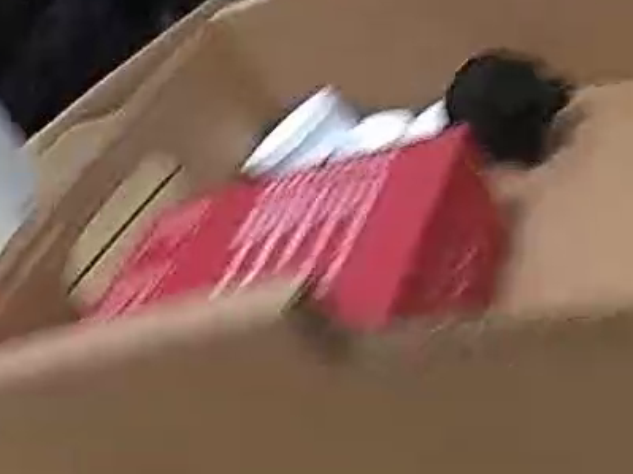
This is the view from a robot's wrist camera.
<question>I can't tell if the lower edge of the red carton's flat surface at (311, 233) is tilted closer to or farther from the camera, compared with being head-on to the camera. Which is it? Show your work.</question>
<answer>Normal (right, down, forward): x=-0.43, y=-0.79, z=-0.44
Result: closer</answer>
